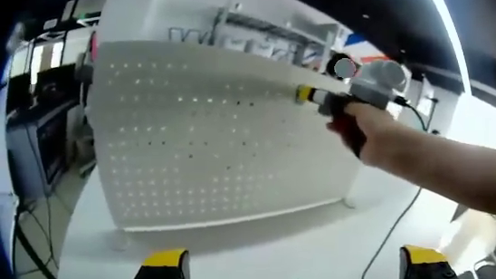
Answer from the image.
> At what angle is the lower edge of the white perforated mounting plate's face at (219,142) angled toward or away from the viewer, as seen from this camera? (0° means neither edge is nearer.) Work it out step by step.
Normal (right, down, forward): (0.34, 0.37, -0.86)
Result: 23° away from the viewer
